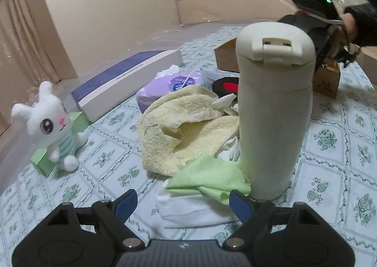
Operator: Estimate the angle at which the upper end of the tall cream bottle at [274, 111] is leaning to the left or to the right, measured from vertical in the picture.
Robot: 3° to the right
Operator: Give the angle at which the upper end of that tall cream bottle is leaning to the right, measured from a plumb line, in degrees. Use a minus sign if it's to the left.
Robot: -2
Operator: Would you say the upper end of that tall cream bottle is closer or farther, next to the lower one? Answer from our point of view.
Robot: closer
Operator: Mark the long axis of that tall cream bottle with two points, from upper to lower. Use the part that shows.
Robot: [271, 21] and [261, 200]
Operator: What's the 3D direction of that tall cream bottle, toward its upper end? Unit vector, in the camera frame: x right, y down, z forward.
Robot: (-0.23, -0.77, -0.60)
